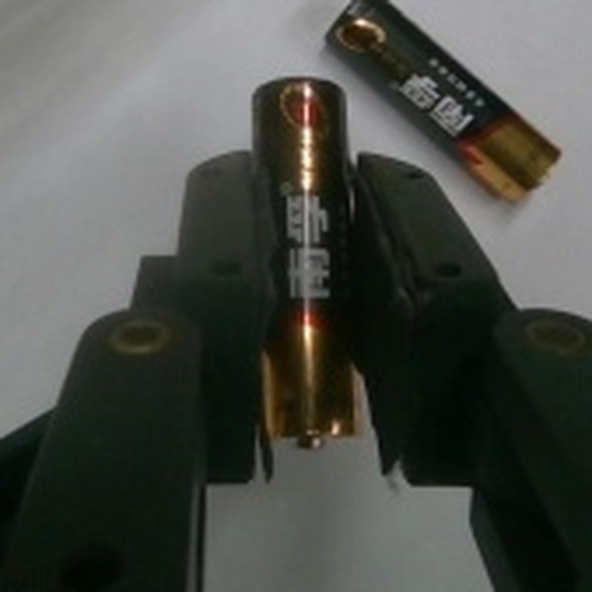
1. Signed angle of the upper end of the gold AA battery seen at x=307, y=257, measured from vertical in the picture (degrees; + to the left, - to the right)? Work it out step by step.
Ends: upper x=305, y=78; lower x=309, y=446
Result: 1
